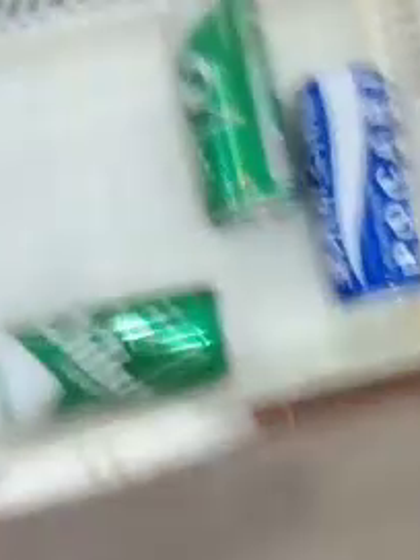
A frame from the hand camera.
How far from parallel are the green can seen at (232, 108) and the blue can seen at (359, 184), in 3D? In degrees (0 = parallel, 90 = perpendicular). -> 1°
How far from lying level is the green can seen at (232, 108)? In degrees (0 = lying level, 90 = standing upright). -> 0°
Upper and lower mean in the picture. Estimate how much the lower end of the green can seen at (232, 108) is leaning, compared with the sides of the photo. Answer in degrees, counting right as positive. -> 11
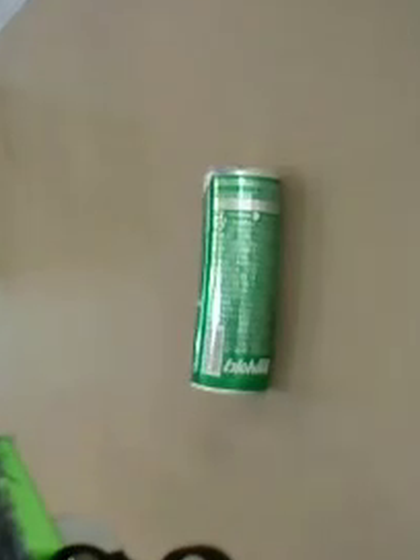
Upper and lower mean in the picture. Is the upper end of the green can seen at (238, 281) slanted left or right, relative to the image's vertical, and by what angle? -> right by 5°
